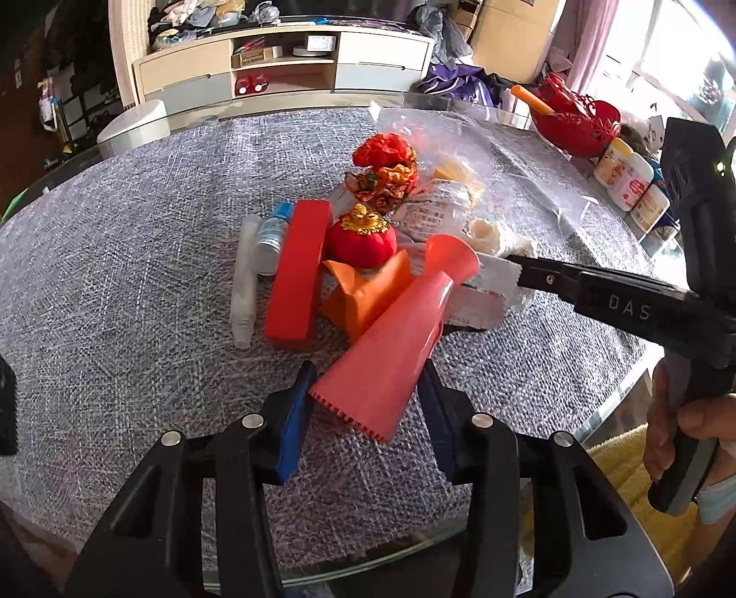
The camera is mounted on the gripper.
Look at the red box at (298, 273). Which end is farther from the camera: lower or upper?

Upper

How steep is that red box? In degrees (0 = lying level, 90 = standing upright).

9 degrees

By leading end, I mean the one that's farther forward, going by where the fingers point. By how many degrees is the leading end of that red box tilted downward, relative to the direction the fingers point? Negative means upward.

-50

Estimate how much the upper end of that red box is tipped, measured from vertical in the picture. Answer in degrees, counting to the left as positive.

-11

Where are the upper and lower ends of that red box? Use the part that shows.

(315, 198) and (286, 349)

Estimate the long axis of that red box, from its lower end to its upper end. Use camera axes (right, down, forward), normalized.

x=0.06, y=-0.91, z=0.41

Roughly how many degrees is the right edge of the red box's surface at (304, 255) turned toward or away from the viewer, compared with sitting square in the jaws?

2 degrees away

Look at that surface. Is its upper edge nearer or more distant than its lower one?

More distant

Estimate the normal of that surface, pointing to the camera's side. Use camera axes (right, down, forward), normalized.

x=0.05, y=-0.42, z=-0.91

